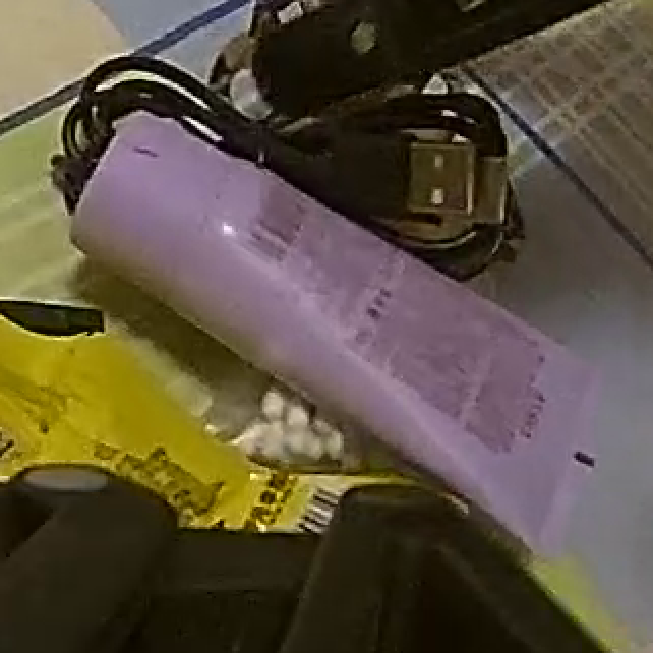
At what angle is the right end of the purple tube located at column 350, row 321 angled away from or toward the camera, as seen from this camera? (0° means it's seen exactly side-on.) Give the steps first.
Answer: Ends: right column 593, row 480; left column 97, row 165
Axis, left to right (right, down, forward): (0.85, 0.51, 0.11)
Result: 8° away from the camera
